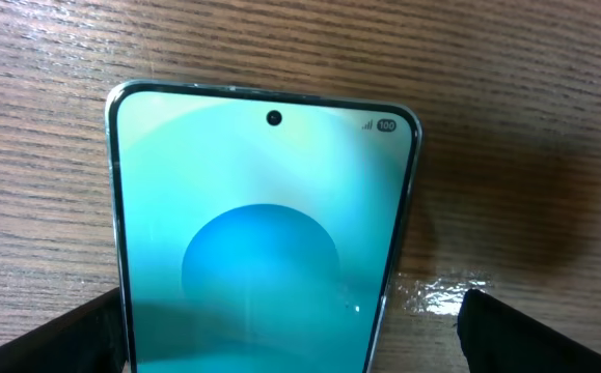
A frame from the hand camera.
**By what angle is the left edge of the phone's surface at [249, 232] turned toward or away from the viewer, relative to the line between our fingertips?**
toward by 8°

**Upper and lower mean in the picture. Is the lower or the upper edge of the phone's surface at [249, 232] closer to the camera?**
upper

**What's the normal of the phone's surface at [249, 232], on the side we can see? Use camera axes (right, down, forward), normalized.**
(0.13, 0.31, -0.94)

